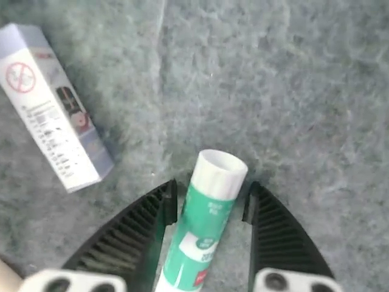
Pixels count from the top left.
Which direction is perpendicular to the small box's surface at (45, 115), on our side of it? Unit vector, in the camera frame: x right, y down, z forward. (0.00, 0.26, -0.97)
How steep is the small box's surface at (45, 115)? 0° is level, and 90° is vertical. 3°
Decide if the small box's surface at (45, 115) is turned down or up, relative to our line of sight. Down
